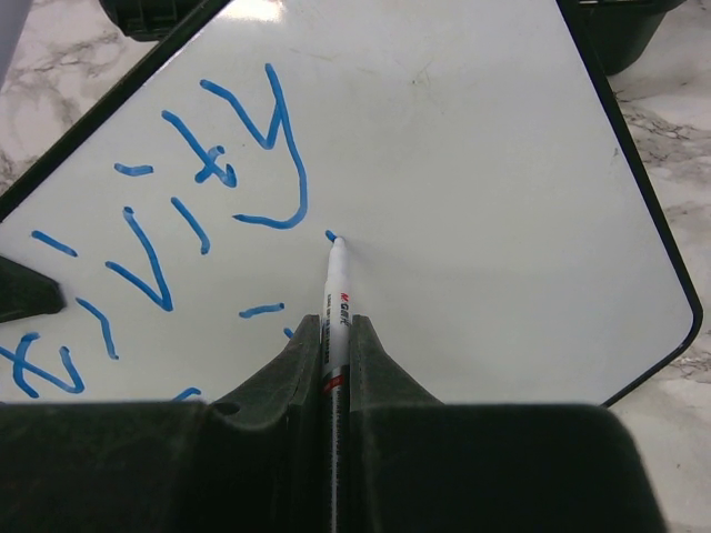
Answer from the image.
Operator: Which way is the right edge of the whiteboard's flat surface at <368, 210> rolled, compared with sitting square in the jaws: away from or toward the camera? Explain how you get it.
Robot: Normal (right, down, forward): x=0.19, y=0.41, z=-0.89
Line between the fingertips: x=1.00, y=-0.01, z=-0.01
Result: away from the camera
